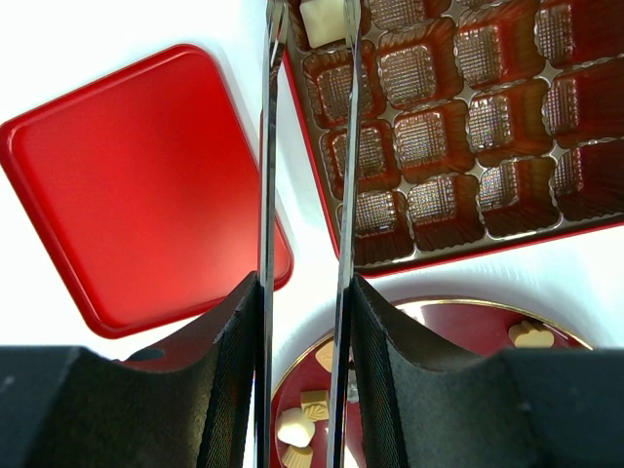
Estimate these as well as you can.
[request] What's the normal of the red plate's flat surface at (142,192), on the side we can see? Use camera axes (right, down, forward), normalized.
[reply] (-0.09, 0.27, -0.96)
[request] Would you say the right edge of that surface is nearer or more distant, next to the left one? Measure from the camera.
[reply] nearer
